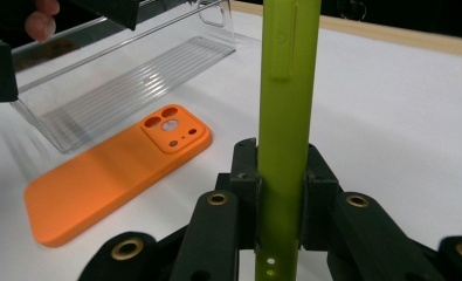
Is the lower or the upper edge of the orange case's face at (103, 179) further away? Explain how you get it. Normal (right, down, forward): (-0.18, -0.68, -0.71)
Result: Upper
